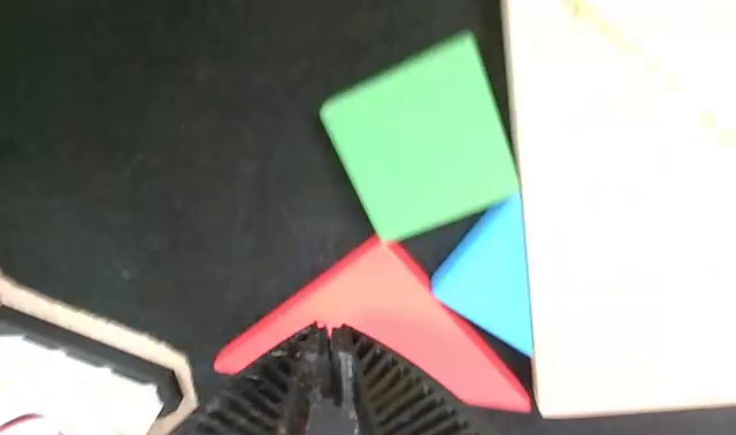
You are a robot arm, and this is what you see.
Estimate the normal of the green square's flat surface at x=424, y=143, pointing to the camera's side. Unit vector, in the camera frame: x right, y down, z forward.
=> (-0.07, 0.38, -0.92)
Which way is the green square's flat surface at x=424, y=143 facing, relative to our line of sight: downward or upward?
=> Downward.
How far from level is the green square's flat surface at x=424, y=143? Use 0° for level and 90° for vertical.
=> 2°.
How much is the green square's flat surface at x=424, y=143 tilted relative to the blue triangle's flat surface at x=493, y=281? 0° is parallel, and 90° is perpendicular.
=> 1°.
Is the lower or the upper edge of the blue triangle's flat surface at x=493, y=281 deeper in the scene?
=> The lower edge.
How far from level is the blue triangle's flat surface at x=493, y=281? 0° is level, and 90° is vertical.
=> 2°.
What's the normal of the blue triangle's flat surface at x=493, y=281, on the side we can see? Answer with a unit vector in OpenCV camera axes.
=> (-0.06, 0.39, -0.92)
